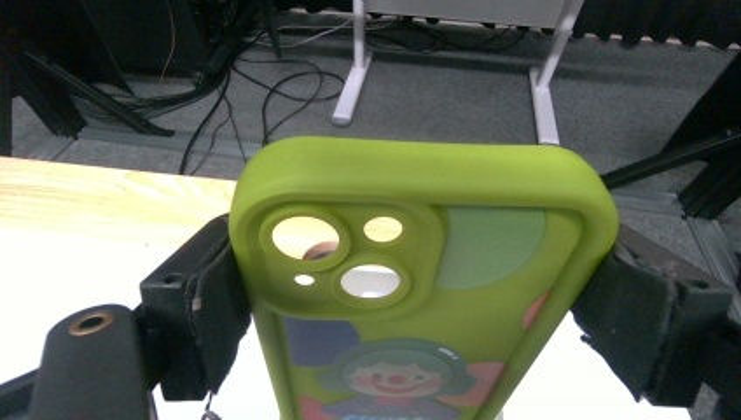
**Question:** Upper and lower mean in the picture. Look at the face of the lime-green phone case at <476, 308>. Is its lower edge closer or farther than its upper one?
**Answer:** farther

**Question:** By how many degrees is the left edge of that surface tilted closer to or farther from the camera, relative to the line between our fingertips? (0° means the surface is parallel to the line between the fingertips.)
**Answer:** 0 degrees

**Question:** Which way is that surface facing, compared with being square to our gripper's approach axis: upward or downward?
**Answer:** down

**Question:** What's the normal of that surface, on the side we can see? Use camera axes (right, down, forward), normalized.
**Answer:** x=0.00, y=0.60, z=-0.80

